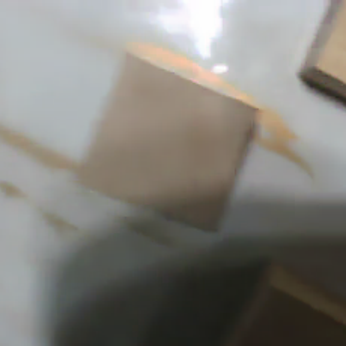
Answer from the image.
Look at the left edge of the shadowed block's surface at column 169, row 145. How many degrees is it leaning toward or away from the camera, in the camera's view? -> 4 deg away.
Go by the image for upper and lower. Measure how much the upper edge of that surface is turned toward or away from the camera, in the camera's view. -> 3 deg toward.
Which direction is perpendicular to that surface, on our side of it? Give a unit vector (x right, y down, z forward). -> [-0.06, 0.09, -0.99]
